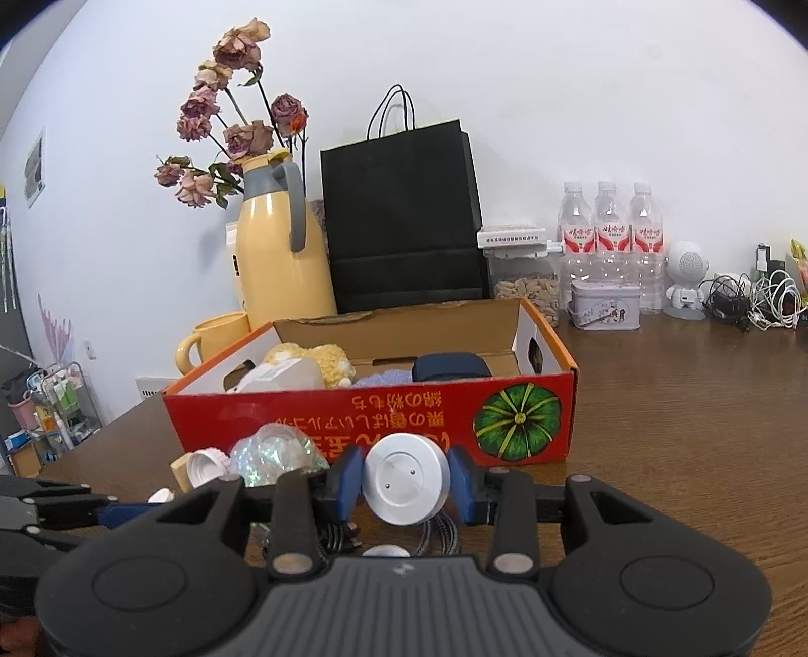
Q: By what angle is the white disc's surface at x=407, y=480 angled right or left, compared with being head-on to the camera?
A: left by 16°
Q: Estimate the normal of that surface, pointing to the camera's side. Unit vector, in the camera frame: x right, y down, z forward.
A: [-0.28, -0.34, -0.90]
